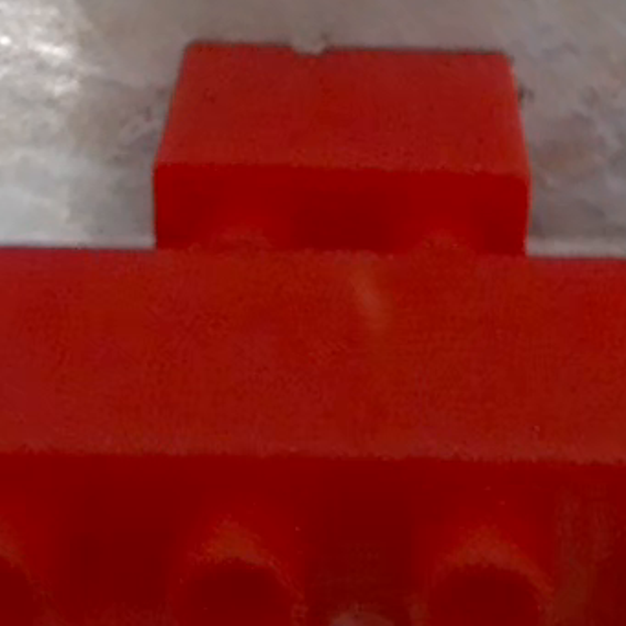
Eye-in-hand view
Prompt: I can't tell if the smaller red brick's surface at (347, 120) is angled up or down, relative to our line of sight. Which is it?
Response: Up

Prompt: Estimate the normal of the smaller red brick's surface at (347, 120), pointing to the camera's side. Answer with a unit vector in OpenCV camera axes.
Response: x=0.00, y=-0.73, z=-0.69

